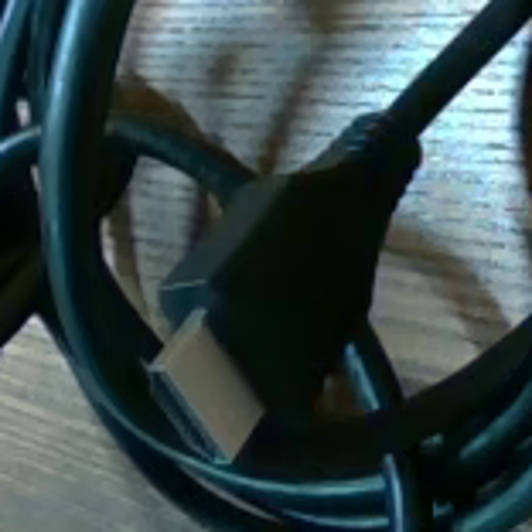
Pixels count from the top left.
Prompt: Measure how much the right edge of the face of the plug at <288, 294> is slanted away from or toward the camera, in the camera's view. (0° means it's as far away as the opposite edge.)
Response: Away by 49°

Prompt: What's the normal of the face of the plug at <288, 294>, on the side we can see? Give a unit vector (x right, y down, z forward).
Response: [0.74, -0.01, -0.68]

